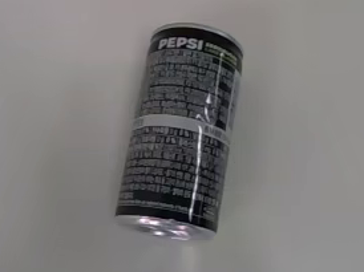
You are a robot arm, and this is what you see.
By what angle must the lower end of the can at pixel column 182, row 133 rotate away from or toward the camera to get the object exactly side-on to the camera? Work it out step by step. Ends: lower column 166, row 237; upper column 199, row 25
Axis, upper to lower (right, down, forward): [-0.15, 0.94, -0.29]
Result: Turn it 18 degrees away from the camera.
